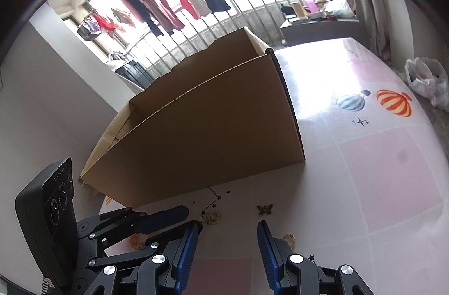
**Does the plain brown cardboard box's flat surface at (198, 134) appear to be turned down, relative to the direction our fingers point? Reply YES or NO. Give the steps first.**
Normal (right, down, forward): (-0.02, 0.73, -0.68)
Fingers: (0.02, -0.04, 1.00)
Result: YES

